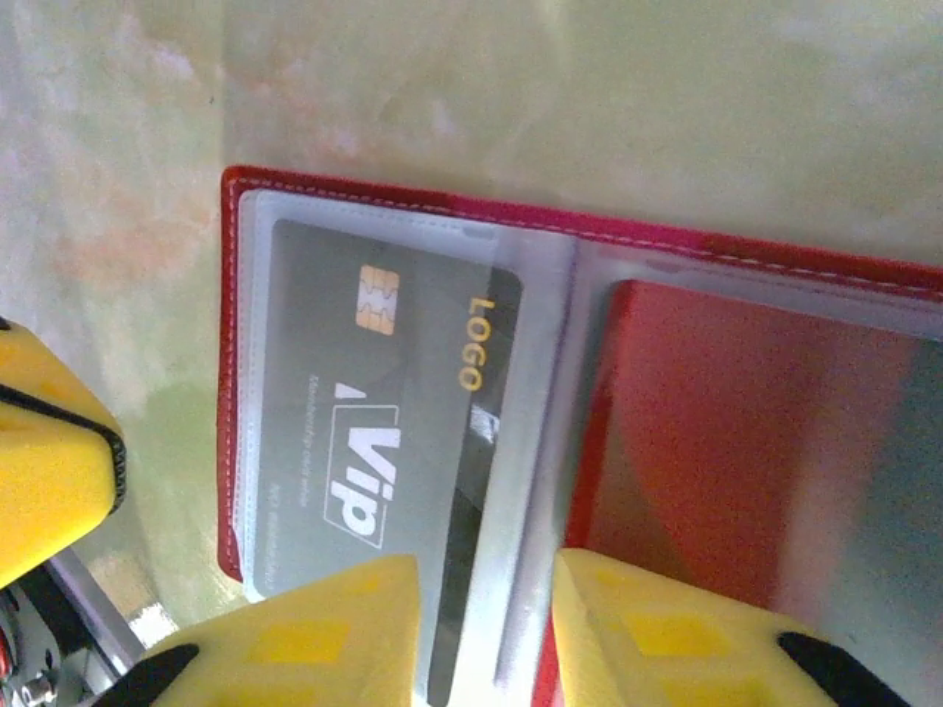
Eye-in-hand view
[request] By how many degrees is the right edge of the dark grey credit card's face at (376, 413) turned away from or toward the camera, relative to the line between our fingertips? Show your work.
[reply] Normal (right, down, forward): [-0.51, 0.10, -0.86]
Line between the fingertips: [1.00, -0.03, -0.02]
Result: Toward by 30 degrees
